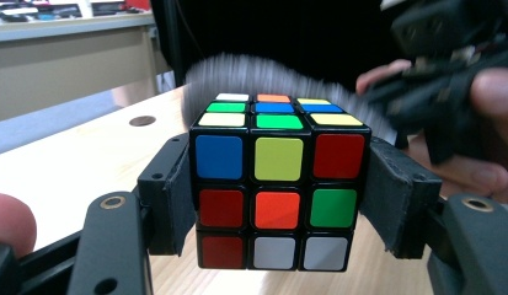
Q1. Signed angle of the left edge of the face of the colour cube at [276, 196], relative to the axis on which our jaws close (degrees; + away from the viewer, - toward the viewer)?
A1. 2

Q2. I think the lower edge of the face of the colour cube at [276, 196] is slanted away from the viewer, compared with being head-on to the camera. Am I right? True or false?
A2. true

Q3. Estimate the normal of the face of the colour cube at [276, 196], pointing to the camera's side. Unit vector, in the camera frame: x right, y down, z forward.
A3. x=-0.01, y=0.32, z=-0.95

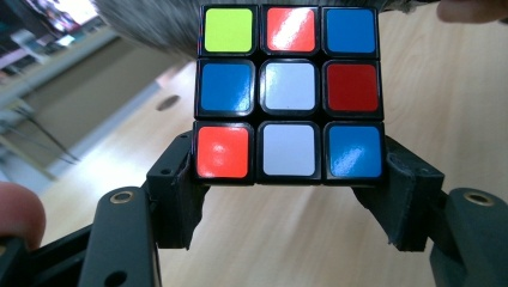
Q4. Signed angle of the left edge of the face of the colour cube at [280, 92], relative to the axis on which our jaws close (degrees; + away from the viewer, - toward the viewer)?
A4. 1

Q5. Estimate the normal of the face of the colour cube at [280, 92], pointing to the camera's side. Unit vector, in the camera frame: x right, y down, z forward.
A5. x=-0.01, y=-0.12, z=-0.99

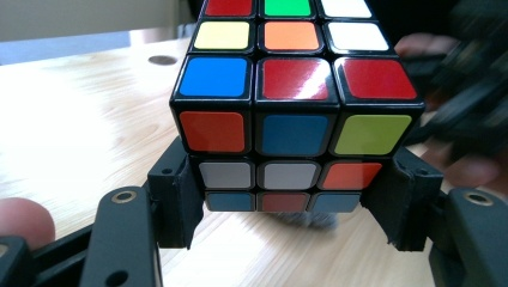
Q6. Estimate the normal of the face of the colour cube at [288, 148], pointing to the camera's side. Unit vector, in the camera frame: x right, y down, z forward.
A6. x=-0.03, y=0.76, z=-0.65

